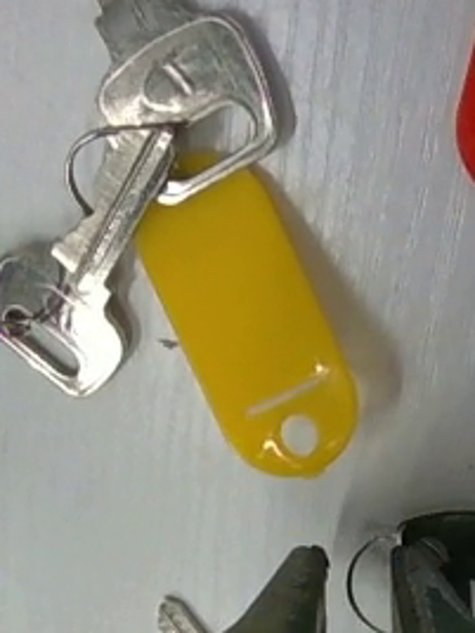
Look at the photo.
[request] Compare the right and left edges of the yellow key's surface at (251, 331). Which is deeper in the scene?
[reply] The left edge.
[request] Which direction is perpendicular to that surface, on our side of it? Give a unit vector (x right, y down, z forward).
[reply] [-0.40, 0.14, -0.91]
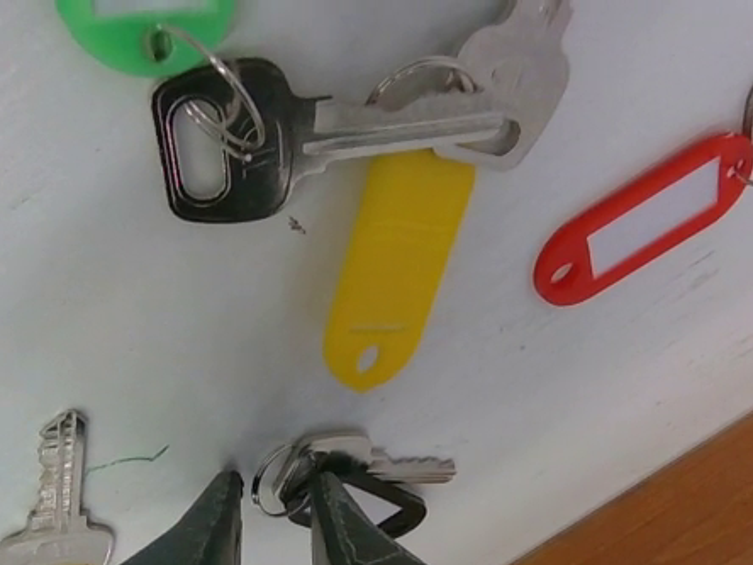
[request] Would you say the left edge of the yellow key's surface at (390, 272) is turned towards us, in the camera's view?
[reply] Yep.
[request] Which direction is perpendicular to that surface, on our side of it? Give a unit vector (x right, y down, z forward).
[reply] [0.52, 0.39, -0.76]
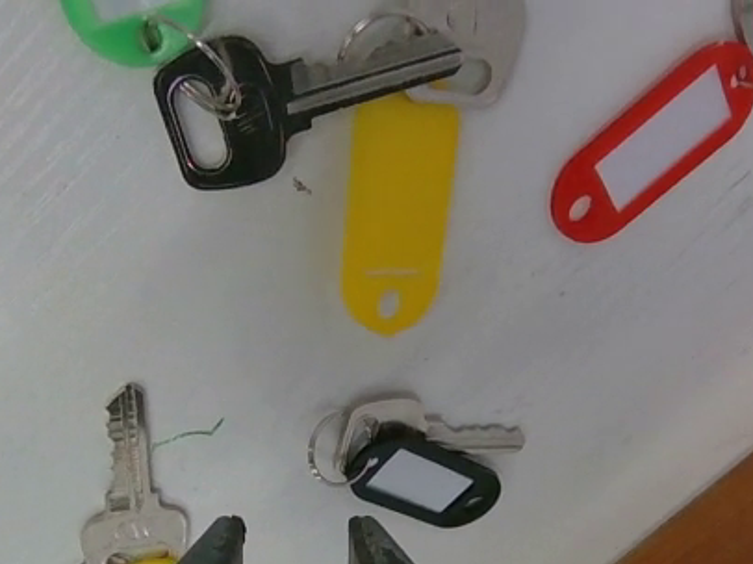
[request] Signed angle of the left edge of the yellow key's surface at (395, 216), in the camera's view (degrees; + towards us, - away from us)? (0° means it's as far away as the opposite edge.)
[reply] 26
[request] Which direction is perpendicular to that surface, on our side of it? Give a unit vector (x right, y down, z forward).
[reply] [0.42, 0.21, -0.88]
